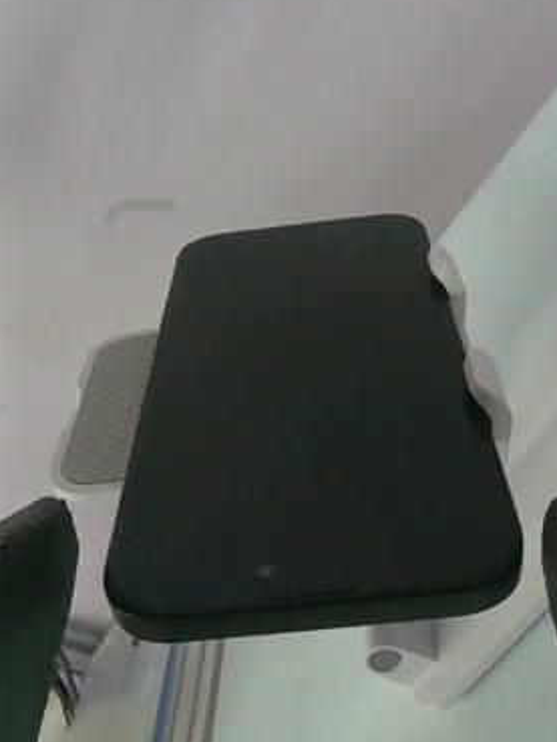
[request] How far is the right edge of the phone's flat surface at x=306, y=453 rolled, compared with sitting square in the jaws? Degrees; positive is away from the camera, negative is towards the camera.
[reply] -5
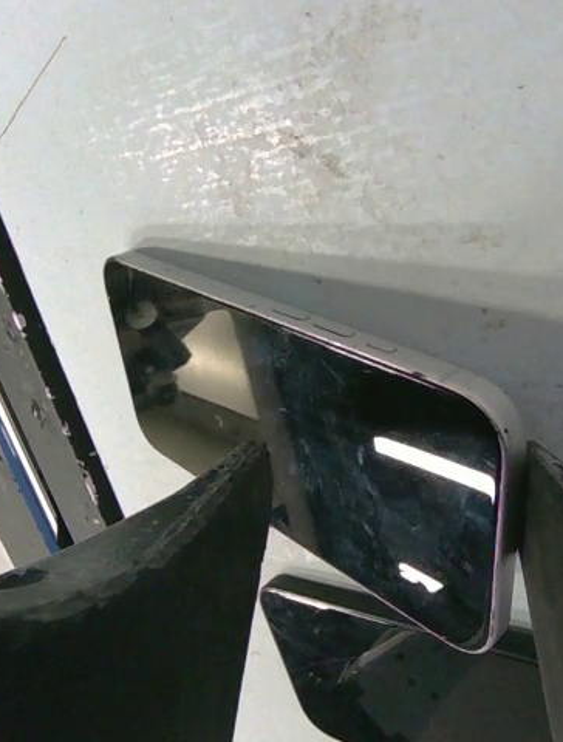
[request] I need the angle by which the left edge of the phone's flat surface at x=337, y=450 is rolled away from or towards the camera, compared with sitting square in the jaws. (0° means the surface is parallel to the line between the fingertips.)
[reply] 40° away from the camera
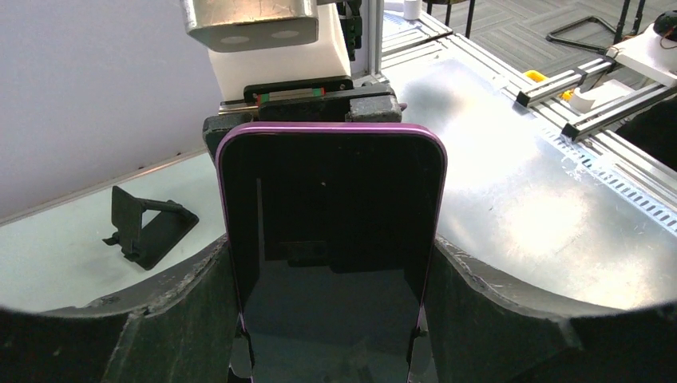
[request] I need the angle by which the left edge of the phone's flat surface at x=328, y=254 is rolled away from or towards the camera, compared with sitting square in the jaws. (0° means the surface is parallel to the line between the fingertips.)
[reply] 1° towards the camera
